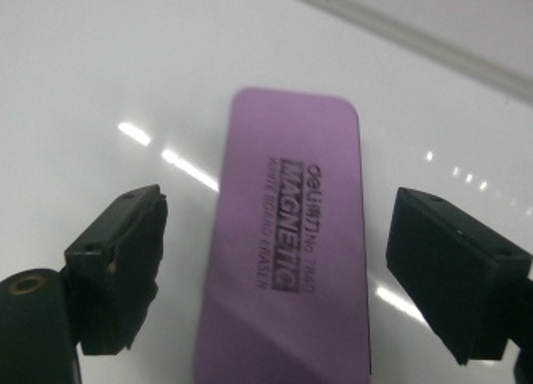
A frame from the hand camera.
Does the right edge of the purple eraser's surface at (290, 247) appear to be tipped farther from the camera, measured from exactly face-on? Yes
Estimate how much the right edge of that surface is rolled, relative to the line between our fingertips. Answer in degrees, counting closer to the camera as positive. -1
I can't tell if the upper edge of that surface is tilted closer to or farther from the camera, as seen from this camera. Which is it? Farther
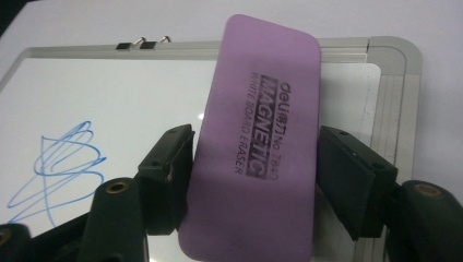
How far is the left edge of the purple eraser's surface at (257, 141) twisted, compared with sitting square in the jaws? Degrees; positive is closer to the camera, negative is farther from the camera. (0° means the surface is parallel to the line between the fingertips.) 3
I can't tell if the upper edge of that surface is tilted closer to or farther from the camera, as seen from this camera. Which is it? Farther
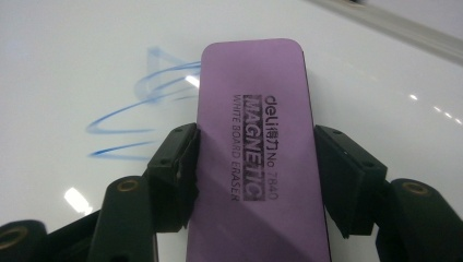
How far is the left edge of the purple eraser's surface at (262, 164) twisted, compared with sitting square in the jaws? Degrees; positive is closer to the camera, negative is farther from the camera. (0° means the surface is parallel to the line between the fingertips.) -5
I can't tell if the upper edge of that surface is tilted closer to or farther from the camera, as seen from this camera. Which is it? Farther
